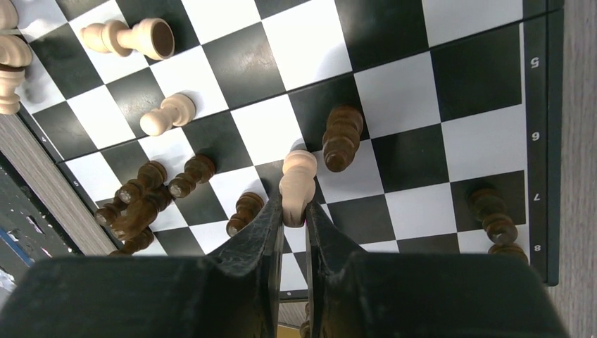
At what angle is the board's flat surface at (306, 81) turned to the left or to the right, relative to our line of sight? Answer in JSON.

{"direction": "left", "degrees": 11}

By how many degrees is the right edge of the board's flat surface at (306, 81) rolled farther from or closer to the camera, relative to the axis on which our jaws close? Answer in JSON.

{"direction": "closer", "degrees": 12}

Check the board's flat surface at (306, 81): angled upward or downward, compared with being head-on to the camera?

down

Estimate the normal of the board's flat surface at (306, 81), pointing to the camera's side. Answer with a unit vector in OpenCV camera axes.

(-0.21, 0.47, -0.86)

